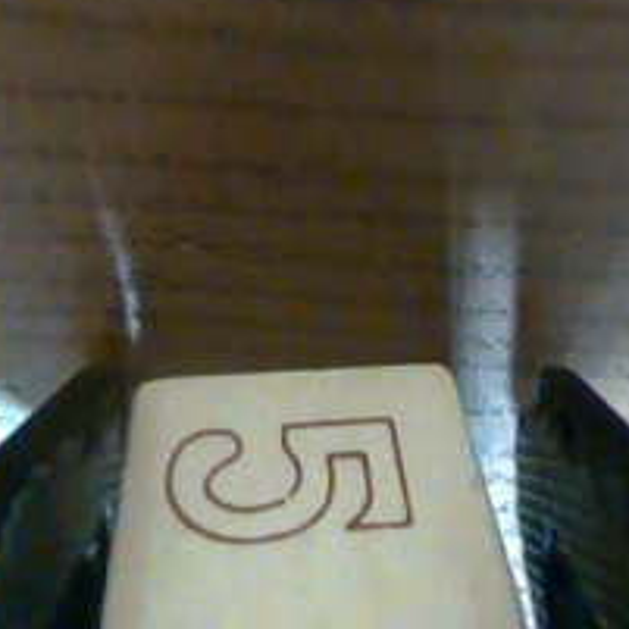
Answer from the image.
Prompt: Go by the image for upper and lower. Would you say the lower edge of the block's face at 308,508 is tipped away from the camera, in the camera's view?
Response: No.

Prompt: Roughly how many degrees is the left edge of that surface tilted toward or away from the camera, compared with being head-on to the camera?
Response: 0 degrees.

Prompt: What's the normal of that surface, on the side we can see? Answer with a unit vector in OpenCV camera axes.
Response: x=0.01, y=-0.75, z=-0.66

